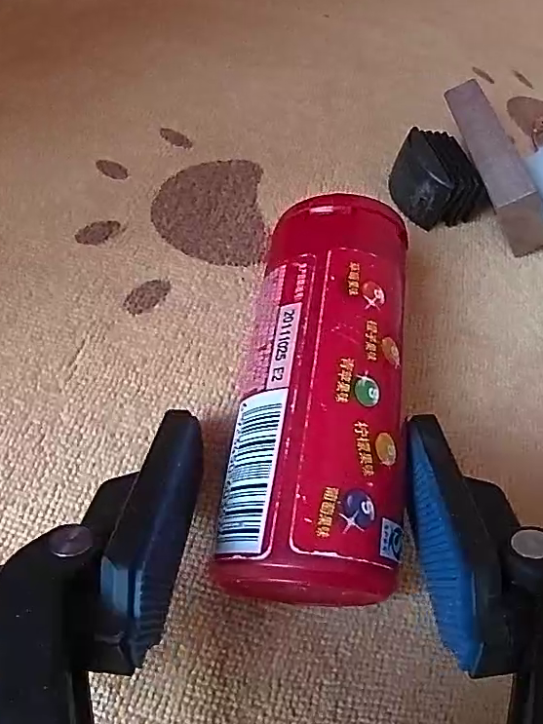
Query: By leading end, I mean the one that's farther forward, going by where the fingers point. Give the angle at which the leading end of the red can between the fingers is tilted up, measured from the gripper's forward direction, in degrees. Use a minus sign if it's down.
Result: 36
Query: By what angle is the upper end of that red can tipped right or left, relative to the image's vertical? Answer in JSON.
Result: {"direction": "right", "degrees": 5}
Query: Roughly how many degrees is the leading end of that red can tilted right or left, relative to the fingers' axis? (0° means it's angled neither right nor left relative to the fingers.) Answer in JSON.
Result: {"direction": "right", "degrees": 7}
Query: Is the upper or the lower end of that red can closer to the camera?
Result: the lower end
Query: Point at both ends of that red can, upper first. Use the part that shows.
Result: column 338, row 193 and column 303, row 604
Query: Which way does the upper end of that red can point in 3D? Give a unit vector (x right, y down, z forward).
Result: x=0.12, y=-0.86, z=0.50
